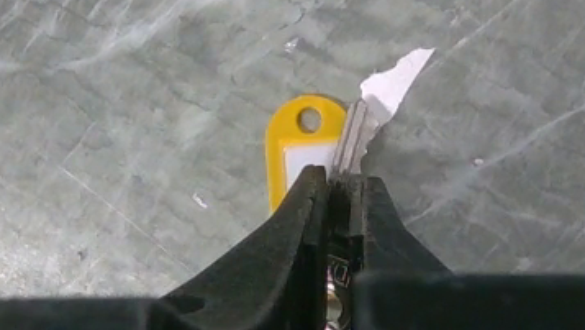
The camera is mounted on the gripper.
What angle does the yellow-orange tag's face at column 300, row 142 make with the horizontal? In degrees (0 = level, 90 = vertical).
2 deg.
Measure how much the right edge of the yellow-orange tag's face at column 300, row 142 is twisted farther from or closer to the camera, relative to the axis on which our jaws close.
Closer by 5 deg.
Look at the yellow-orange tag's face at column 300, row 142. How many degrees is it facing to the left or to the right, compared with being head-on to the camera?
Left by 11 deg.
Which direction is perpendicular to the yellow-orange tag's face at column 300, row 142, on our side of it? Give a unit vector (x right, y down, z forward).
(-0.20, 0.02, -0.98)
